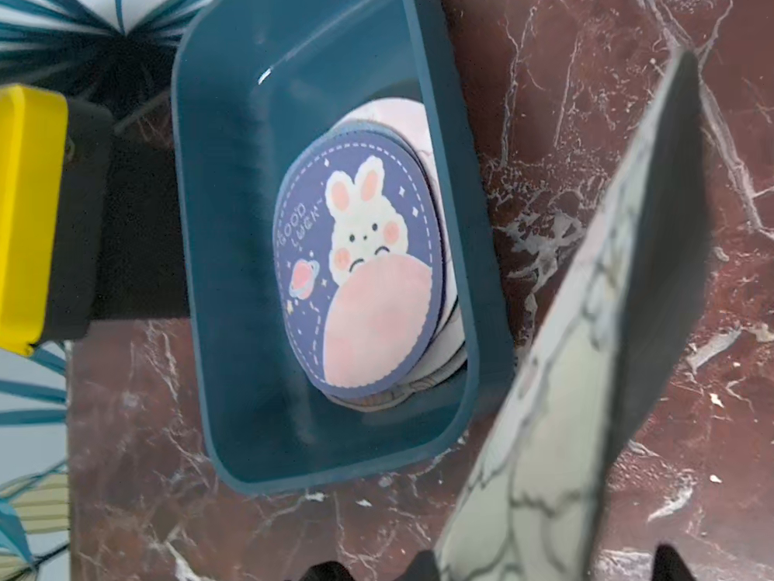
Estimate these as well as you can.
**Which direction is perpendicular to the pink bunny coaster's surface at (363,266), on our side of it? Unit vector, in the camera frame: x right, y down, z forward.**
[-0.70, 0.00, -0.72]

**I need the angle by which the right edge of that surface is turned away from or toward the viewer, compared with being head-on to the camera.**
47 deg toward the viewer.

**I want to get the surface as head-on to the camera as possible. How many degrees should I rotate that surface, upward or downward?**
Turn it 3 deg downward.

